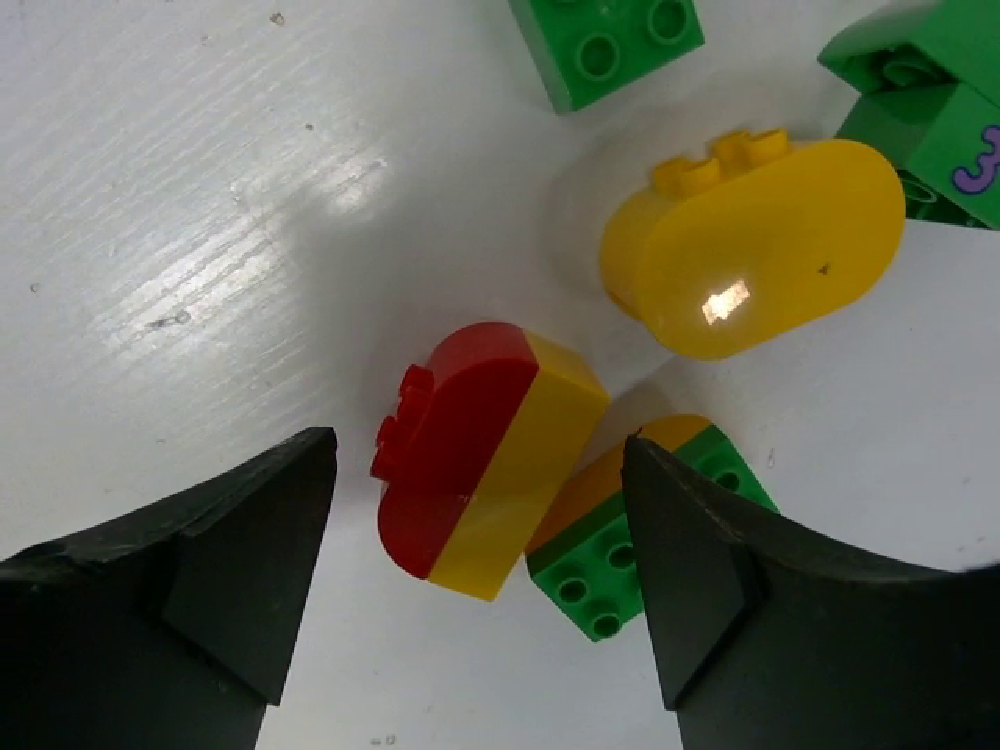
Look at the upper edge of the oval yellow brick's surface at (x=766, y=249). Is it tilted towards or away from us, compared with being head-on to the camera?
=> towards us
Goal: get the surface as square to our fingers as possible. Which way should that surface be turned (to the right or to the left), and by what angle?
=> turn it 7 degrees to the left
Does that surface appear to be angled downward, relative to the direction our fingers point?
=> no
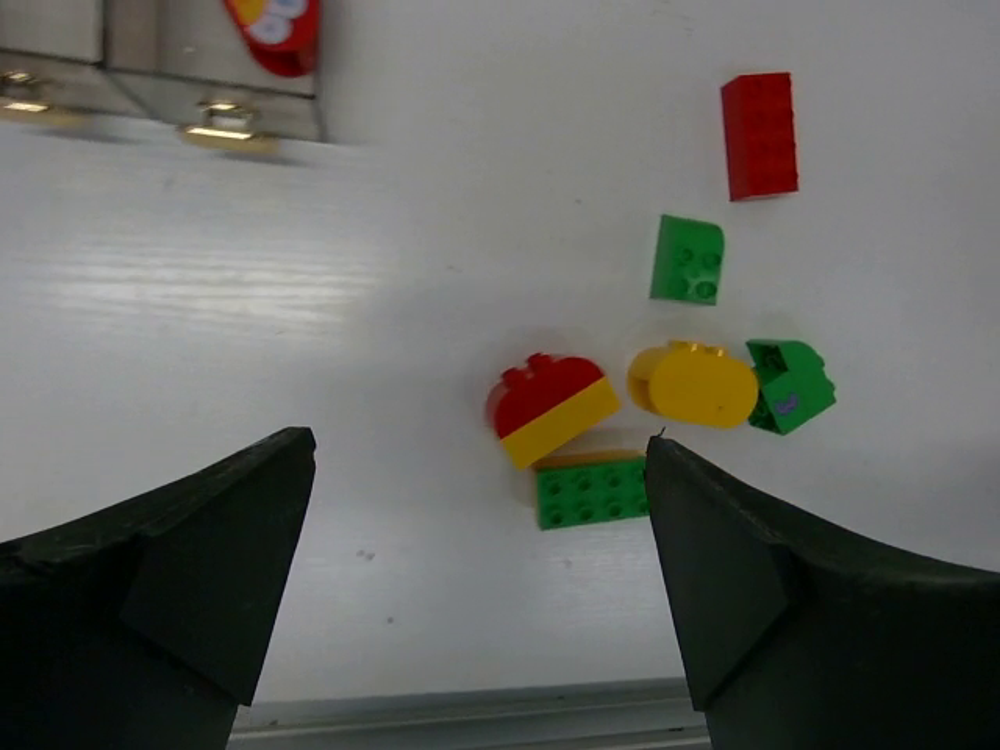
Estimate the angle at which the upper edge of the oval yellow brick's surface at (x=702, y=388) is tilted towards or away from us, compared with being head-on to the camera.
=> 6 degrees towards us
